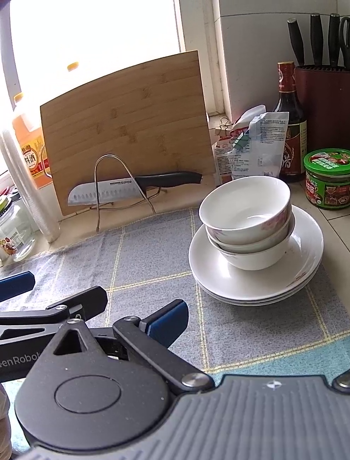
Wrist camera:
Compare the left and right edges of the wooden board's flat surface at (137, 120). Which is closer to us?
right
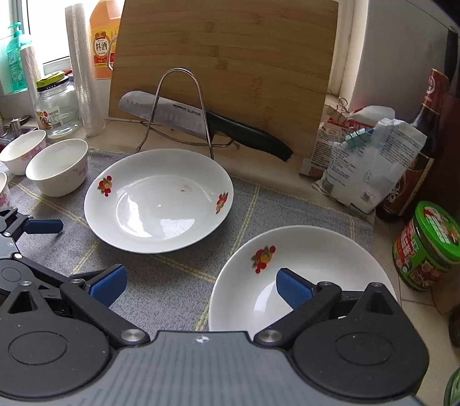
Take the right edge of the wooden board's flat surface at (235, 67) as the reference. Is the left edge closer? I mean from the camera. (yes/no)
no
